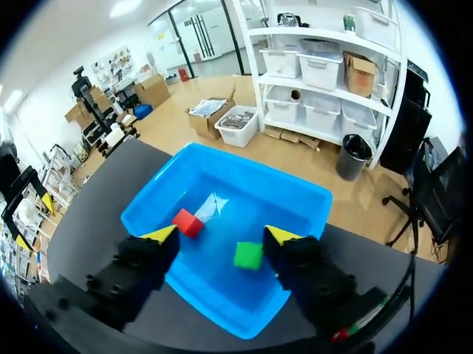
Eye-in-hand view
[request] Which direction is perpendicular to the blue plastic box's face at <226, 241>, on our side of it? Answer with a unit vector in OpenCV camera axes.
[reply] [-0.20, -0.60, -0.78]
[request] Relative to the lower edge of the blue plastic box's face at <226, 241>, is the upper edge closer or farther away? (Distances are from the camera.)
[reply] Farther away
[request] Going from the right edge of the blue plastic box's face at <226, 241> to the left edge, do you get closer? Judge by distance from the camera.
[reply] No
